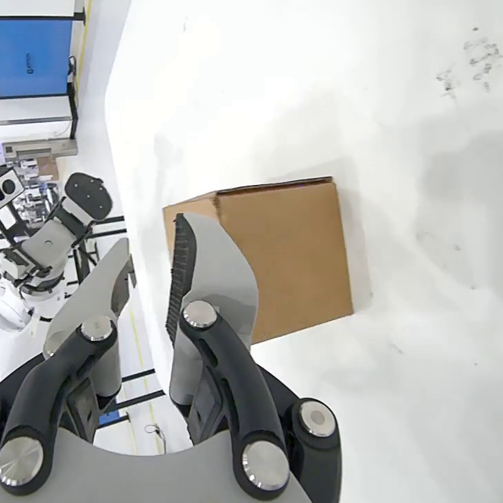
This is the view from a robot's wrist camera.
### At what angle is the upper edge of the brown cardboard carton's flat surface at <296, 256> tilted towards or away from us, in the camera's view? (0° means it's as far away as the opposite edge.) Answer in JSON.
{"direction": "towards", "degrees": 5}

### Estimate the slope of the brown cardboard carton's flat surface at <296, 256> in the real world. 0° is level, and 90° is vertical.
88°

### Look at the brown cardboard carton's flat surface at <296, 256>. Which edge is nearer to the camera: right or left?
left

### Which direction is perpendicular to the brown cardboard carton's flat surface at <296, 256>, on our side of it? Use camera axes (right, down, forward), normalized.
[0.53, 0.06, -0.85]

